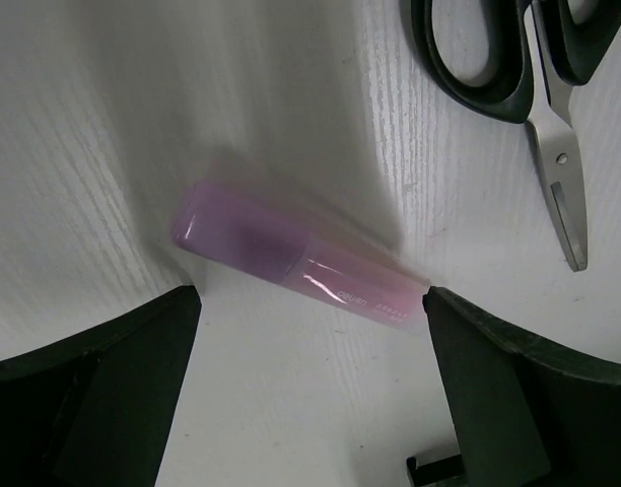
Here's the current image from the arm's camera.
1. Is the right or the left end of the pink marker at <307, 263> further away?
right
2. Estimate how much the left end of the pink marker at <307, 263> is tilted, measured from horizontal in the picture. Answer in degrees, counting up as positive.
24
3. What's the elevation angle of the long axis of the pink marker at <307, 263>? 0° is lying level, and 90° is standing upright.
1°
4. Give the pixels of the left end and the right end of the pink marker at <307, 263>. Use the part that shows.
<181, 206> and <429, 318>
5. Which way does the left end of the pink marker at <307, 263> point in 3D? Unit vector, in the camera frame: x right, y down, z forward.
[-0.80, -0.39, -0.46]
